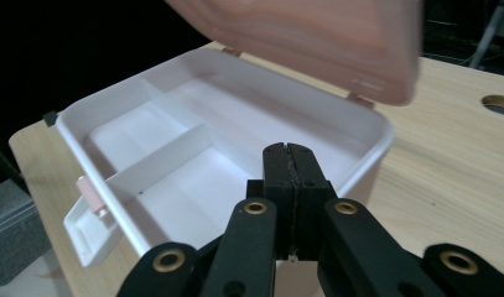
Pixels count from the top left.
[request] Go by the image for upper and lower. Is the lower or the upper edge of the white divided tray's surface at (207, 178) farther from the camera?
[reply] Upper
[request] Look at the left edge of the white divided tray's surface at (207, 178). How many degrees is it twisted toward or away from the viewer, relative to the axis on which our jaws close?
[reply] Away by 6 deg
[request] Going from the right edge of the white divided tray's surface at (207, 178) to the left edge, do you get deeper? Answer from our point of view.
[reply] Yep
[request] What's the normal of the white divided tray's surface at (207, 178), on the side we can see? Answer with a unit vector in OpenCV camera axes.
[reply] x=-0.12, y=-0.71, z=-0.69
